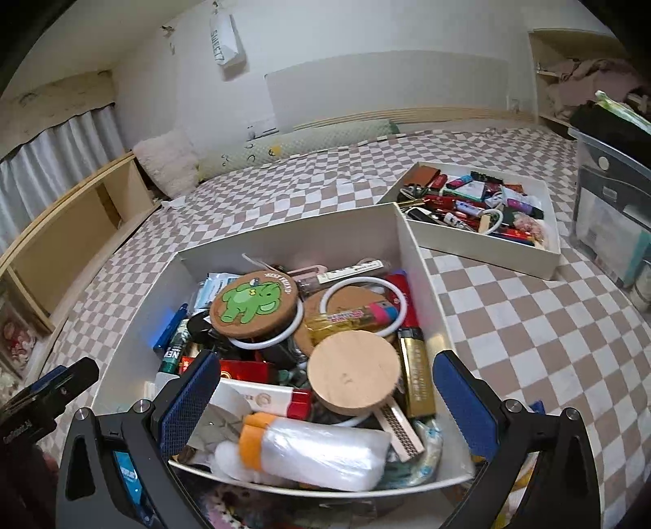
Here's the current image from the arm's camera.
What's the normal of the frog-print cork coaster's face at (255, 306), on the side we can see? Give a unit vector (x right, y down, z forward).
[-0.16, -0.81, -0.56]
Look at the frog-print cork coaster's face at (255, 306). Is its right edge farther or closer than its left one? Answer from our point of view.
Closer.
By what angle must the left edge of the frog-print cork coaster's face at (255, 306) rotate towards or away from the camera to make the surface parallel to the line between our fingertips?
Turn it 9 degrees towards the camera.
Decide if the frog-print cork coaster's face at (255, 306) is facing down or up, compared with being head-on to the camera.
Up.
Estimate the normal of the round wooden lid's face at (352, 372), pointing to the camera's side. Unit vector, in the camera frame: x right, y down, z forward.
[-0.08, -0.80, -0.59]
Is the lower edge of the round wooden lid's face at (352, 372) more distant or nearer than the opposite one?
Nearer.
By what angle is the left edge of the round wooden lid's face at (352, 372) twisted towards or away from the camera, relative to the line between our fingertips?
5 degrees away.
